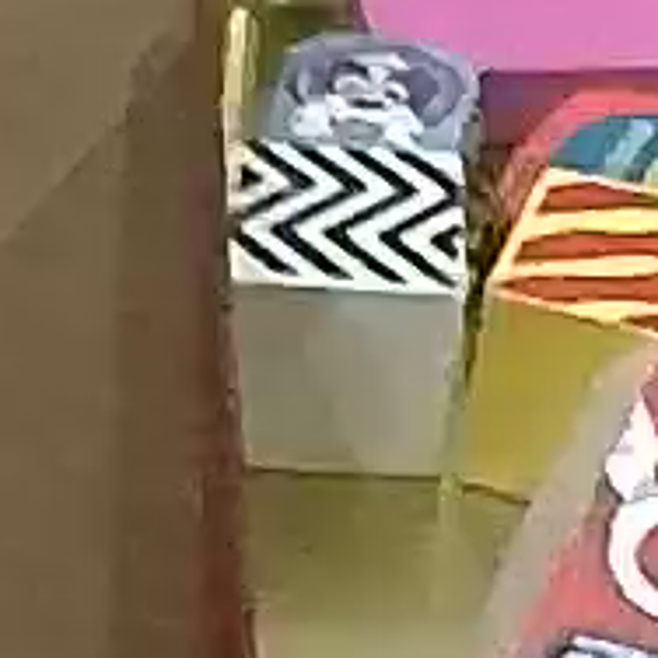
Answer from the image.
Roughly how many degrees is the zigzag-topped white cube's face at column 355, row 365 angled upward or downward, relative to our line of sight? Down by 39 degrees.
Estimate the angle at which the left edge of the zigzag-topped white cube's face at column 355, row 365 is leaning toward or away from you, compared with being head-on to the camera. Away by 1 degree.
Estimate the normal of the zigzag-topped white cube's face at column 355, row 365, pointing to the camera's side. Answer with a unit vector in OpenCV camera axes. (-0.02, 0.62, -0.78)
